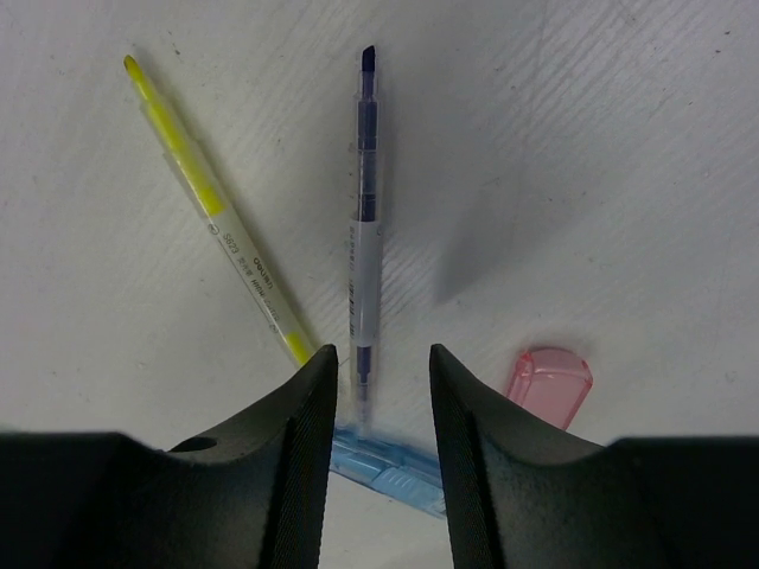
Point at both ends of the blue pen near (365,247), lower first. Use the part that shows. (360,434) and (370,46)
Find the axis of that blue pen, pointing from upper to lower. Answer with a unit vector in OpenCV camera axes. x=-0.04, y=0.85, z=0.52
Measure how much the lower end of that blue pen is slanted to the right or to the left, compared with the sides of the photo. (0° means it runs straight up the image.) 1 degree left.
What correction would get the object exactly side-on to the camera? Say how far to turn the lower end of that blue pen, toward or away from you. Turn it 32 degrees toward me.
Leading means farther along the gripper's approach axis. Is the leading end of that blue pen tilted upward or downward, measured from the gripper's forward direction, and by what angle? 72 degrees up.
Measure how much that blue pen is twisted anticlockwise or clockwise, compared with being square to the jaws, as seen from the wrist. 3 degrees clockwise.
